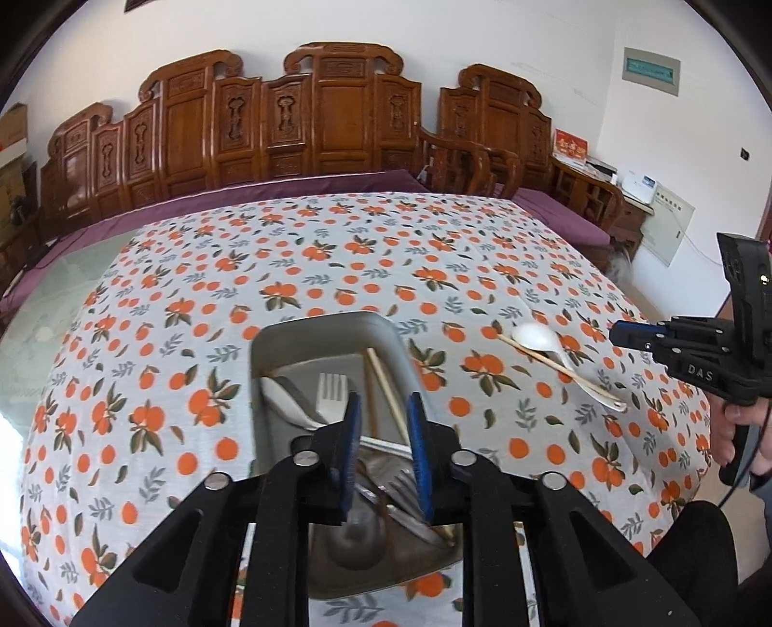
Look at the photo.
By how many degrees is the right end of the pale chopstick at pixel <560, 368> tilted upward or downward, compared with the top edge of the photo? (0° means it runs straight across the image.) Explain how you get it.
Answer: Ends: right <620, 402>; left <497, 336>
Result: Down by 28 degrees.
